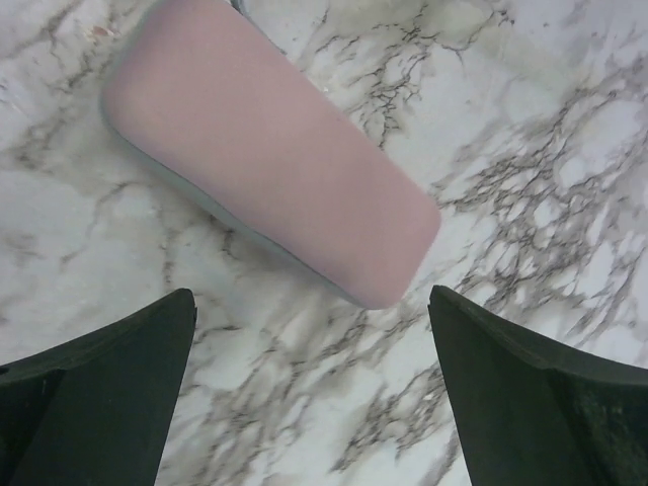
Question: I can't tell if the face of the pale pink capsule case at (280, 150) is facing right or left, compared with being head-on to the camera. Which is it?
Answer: right

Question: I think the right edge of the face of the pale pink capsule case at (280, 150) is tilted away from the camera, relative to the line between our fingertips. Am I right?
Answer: yes

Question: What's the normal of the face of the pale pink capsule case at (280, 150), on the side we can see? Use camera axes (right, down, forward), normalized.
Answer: (0.40, 0.13, -0.90)

